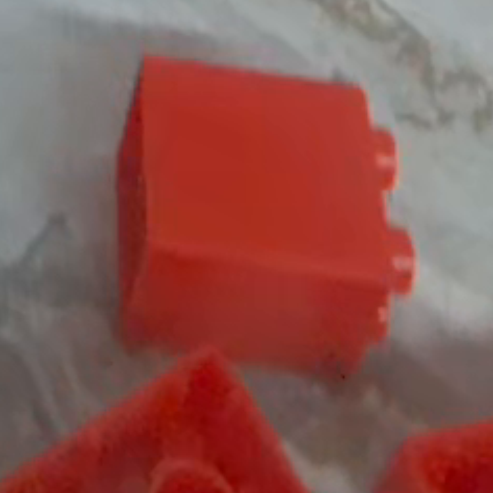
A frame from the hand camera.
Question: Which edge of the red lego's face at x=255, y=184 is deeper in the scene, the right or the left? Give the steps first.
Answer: Normal (right, down, forward): (0.22, -0.41, -0.89)
Result: The right edge.

